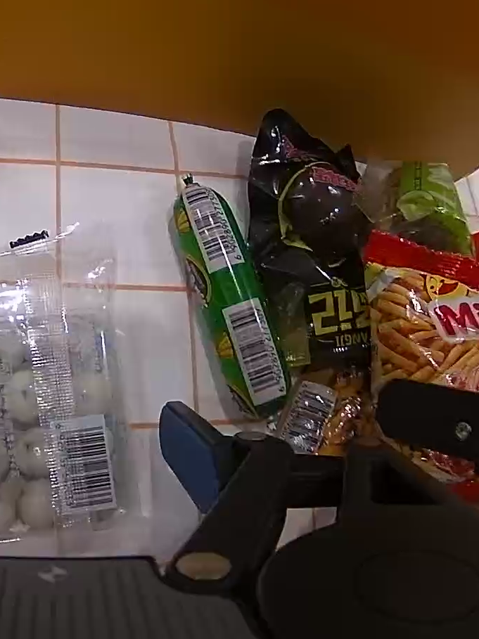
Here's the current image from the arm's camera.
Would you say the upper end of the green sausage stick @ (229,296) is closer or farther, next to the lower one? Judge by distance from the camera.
farther
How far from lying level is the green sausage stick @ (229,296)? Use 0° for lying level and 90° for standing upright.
2°
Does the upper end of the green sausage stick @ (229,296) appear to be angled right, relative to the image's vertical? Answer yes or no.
no
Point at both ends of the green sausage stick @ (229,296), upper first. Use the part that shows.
(185,177) and (267,417)
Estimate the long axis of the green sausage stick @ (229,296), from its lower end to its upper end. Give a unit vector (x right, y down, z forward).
(-0.32, -0.94, 0.14)
